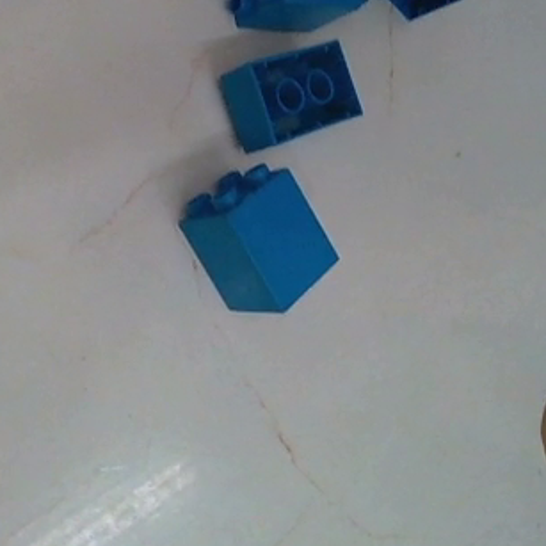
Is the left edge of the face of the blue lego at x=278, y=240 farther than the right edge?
No.
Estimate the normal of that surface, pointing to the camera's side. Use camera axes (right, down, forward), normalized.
[0.60, -0.02, -0.80]
